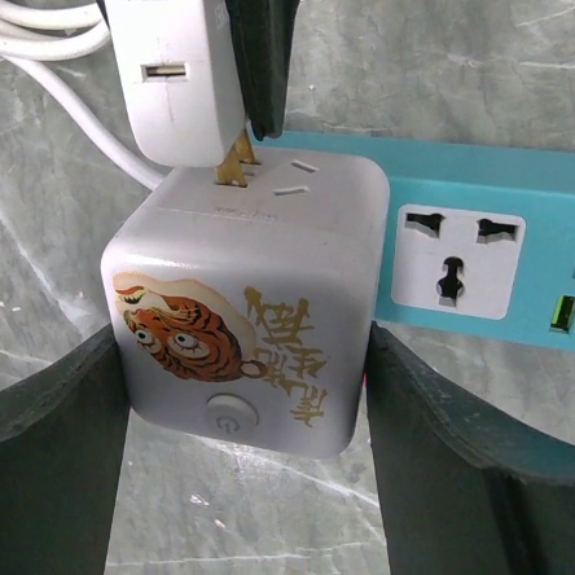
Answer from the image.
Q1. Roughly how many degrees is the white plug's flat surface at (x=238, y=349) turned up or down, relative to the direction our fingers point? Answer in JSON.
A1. {"direction": "up", "degrees": 23}

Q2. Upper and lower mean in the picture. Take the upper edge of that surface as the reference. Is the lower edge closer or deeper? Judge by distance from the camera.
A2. Deeper

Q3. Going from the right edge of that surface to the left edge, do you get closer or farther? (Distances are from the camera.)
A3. Farther

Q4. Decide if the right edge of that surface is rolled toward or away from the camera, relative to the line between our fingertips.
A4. Toward

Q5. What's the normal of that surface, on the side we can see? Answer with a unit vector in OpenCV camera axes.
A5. [-0.17, 0.50, -0.85]

